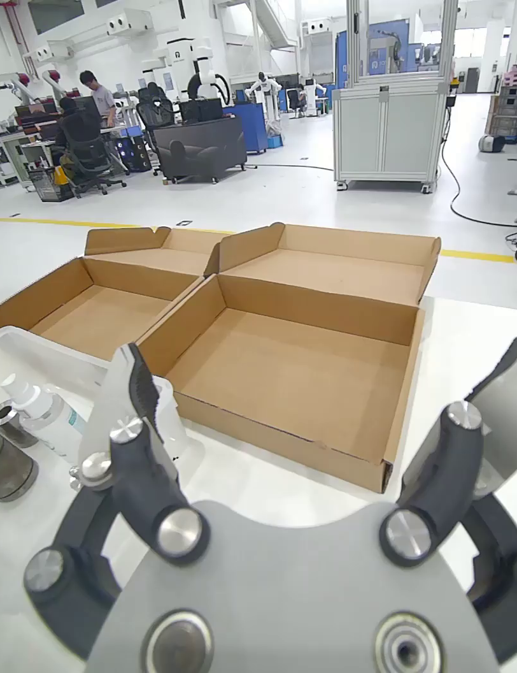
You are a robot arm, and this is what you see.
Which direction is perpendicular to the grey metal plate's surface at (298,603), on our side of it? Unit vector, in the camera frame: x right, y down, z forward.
(-0.07, -0.83, -0.56)
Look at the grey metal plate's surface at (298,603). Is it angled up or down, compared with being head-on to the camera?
Up.
